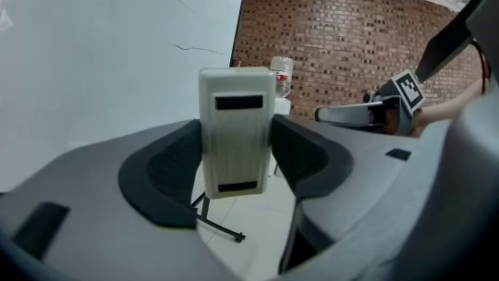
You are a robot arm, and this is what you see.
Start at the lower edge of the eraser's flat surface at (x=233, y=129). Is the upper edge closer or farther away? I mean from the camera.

closer

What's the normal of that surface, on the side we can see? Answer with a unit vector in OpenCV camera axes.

x=0.13, y=0.51, z=-0.85

